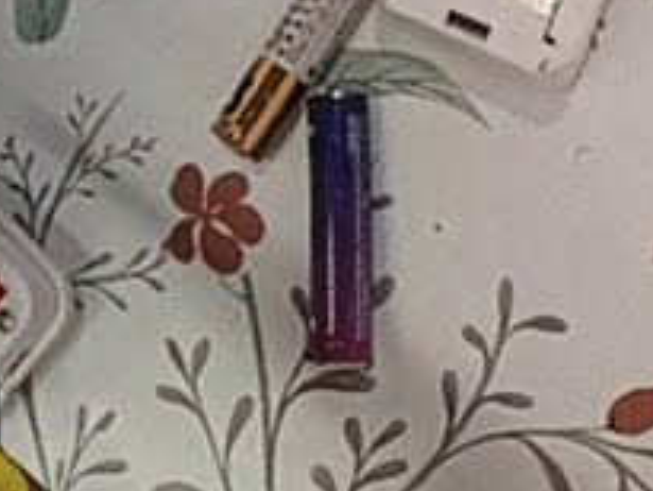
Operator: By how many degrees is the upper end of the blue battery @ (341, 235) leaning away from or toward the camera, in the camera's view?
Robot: away by 2 degrees
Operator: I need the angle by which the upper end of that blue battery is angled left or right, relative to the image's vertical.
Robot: left by 1 degree
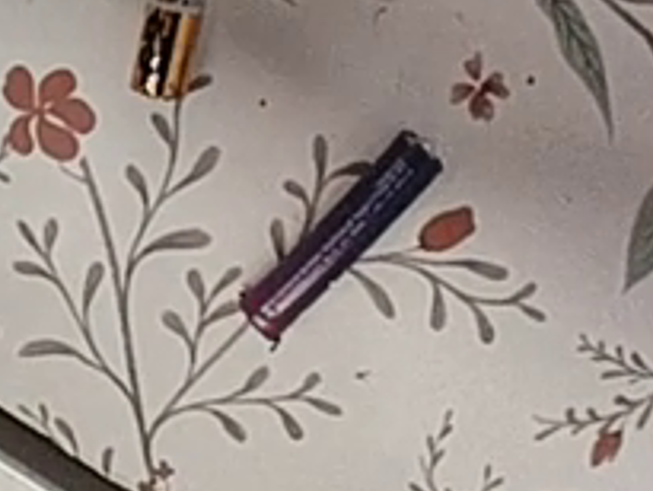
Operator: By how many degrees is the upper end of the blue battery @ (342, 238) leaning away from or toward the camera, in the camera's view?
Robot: toward by 12 degrees
